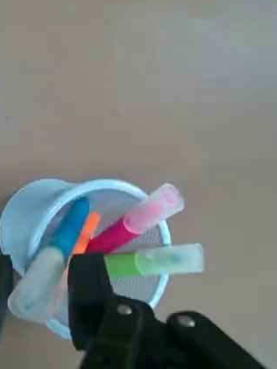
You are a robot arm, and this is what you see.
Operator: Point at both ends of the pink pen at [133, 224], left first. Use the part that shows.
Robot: [87, 254] and [180, 194]
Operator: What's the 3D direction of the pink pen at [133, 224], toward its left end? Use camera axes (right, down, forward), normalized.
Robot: x=-0.68, y=0.52, z=0.51
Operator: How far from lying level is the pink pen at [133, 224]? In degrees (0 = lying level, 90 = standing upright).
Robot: 51 degrees
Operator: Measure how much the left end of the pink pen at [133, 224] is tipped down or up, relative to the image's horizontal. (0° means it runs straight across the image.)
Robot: Down by 33 degrees
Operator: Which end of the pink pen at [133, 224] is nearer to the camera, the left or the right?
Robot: The right end
